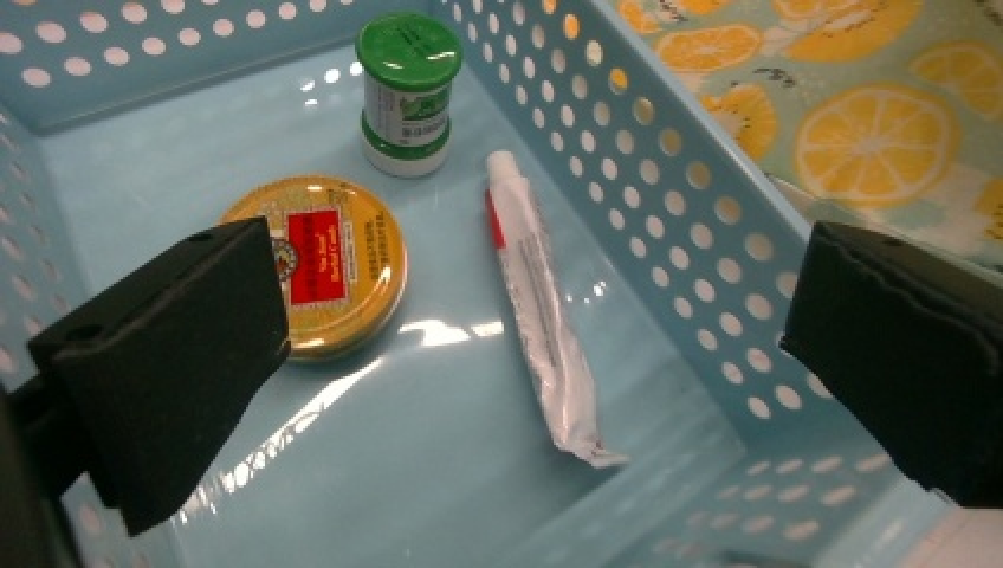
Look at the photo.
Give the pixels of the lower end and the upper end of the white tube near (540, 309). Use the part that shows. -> (589, 473) and (494, 152)
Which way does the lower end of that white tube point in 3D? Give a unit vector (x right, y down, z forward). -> (0.24, 0.88, -0.41)
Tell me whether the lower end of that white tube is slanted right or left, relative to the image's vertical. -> right
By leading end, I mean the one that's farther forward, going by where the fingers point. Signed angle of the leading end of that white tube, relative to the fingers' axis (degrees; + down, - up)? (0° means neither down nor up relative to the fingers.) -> -48
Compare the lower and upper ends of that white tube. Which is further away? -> upper
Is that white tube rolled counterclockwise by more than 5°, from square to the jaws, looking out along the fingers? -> yes
